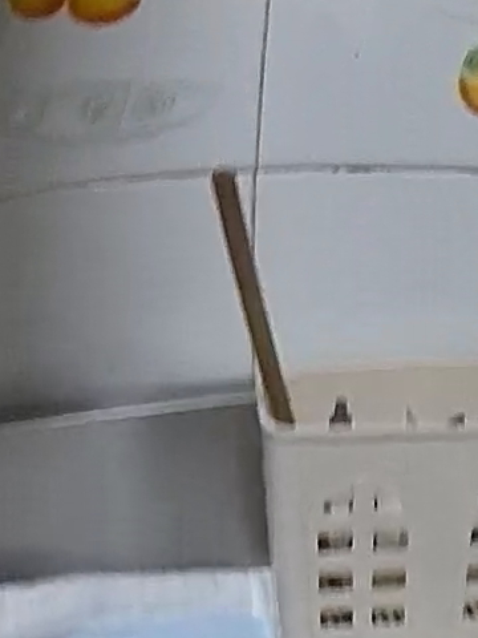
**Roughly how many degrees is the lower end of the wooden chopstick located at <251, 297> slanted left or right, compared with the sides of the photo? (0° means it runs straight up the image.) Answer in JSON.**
{"direction": "right", "degrees": 14}

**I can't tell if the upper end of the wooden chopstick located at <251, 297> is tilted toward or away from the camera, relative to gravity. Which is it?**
toward

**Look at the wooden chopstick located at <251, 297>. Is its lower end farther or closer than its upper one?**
farther

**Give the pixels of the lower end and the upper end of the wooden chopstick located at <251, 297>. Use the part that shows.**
<285, 426> and <221, 168>

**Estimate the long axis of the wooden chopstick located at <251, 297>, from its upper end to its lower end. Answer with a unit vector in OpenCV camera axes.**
(0.23, 0.79, 0.57)

